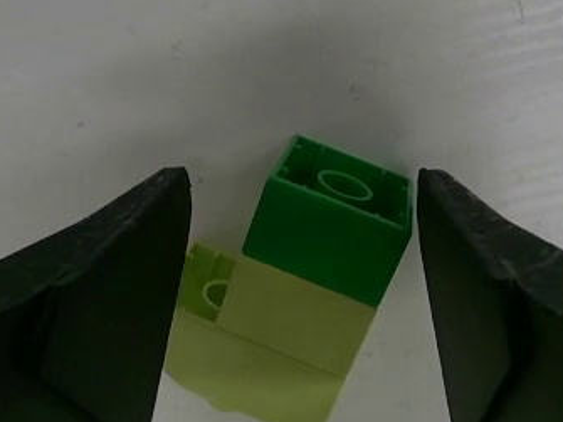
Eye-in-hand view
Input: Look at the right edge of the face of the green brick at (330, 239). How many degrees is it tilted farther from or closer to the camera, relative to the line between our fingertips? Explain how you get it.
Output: Normal (right, down, forward): [-0.18, 0.37, -0.91]
Line between the fingertips: [1.00, 0.00, -0.07]
Result: Closer by 7°.
